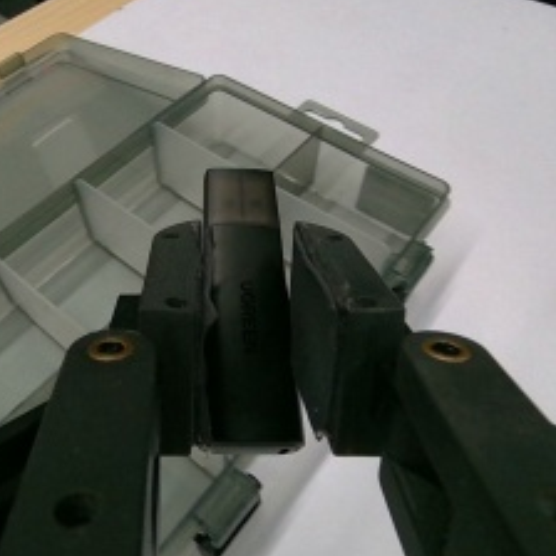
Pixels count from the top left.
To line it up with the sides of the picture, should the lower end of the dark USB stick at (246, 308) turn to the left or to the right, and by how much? Turn it 3° to the left
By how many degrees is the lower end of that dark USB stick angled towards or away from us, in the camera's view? 32° towards us
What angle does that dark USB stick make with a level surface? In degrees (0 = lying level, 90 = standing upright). 2°
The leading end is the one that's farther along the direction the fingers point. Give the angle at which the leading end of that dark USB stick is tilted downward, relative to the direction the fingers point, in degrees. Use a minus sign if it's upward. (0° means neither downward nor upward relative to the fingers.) -38
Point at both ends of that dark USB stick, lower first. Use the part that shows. (253, 453) and (238, 168)
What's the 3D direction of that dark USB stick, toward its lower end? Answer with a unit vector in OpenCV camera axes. x=0.08, y=0.84, z=-0.54
